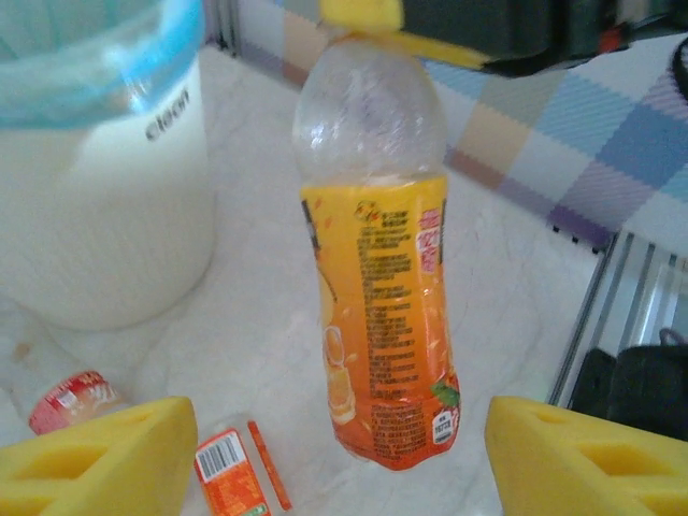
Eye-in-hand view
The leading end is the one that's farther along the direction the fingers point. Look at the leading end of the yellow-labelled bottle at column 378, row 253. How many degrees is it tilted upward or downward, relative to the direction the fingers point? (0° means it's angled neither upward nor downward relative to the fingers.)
74° upward
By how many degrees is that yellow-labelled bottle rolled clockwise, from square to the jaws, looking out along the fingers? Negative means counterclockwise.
-5
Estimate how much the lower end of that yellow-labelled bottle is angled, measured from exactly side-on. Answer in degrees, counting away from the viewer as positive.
12
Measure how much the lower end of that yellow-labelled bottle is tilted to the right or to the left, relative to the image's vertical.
5° to the right
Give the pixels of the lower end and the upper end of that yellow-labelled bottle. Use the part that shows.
column 395, row 469 and column 359, row 35
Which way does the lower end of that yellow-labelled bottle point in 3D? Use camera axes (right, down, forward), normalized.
x=0.09, y=0.98, z=0.17
